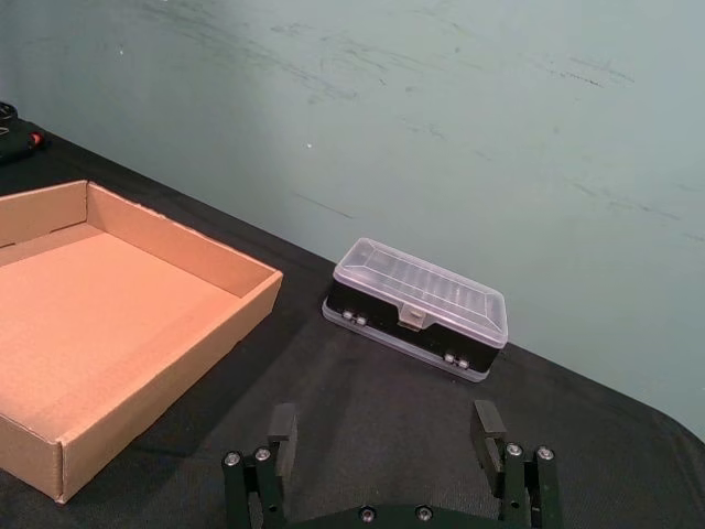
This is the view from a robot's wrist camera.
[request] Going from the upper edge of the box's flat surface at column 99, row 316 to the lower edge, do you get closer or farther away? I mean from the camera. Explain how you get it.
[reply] Normal (right, down, forward): (0.31, -0.84, -0.44)
Result: Closer
